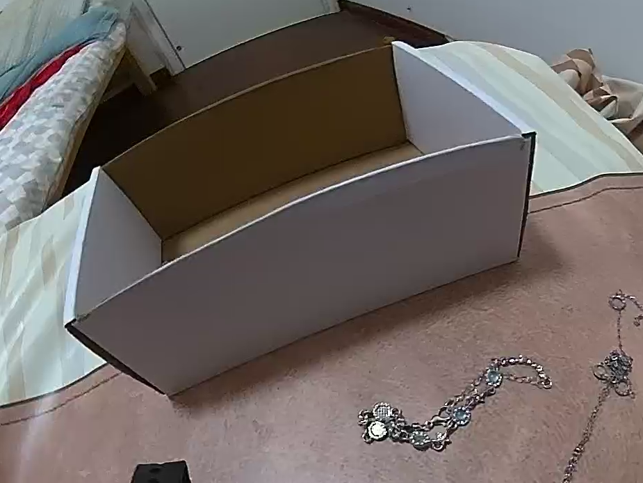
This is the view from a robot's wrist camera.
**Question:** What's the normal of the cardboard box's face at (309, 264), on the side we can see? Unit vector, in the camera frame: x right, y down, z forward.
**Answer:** [0.28, 0.63, -0.72]

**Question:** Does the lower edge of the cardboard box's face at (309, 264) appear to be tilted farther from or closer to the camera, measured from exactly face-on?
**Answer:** farther from the camera

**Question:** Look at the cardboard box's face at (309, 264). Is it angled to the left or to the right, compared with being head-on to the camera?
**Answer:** to the right

